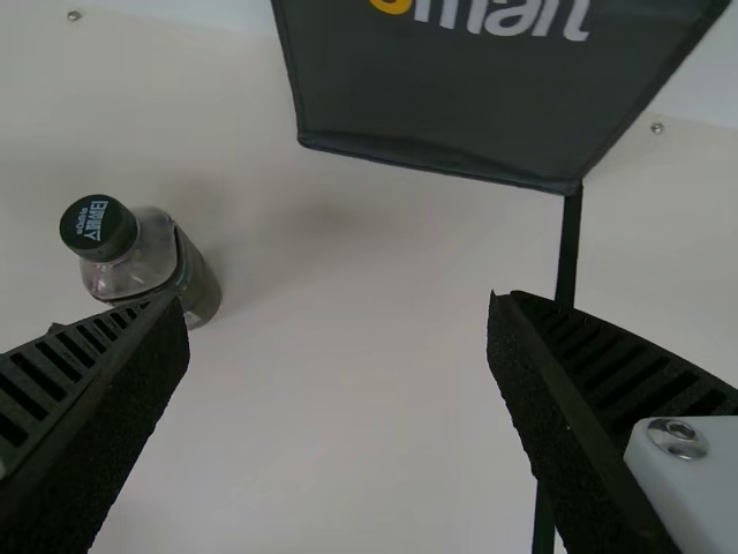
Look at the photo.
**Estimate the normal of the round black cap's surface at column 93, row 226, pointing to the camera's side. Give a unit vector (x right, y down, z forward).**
(0.01, -0.35, -0.94)

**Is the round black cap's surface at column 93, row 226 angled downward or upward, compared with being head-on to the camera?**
Up.

